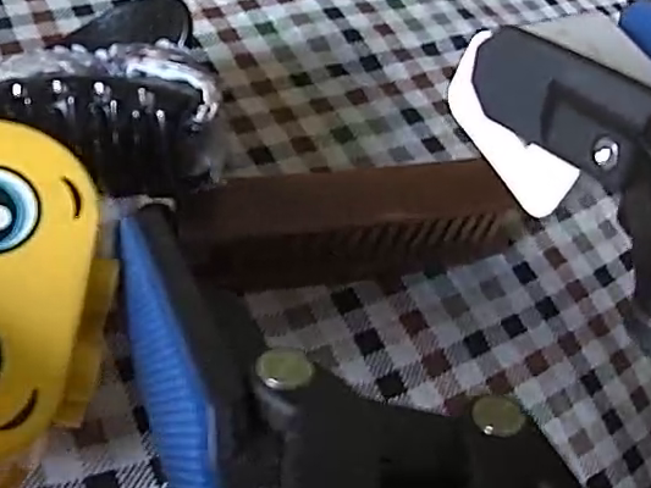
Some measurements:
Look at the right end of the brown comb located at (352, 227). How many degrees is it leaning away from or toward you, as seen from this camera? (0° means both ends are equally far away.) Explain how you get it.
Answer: Ends: right (523, 206); left (178, 240)
Axis, left to right (right, down, forward): x=0.92, y=-0.06, z=0.38
Result: 26° away from me
